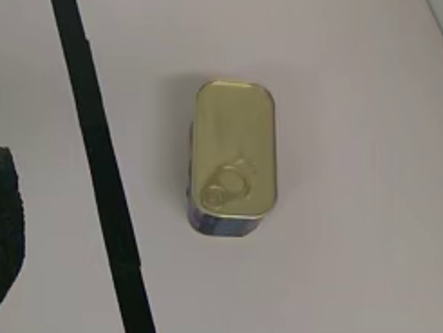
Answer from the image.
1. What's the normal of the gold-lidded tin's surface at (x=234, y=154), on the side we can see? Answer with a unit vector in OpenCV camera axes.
(0.16, -0.38, -0.91)
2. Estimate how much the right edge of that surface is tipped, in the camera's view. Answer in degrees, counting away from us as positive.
11
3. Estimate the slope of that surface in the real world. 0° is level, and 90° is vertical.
2°.
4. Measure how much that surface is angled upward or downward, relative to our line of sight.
Upward by 24°.
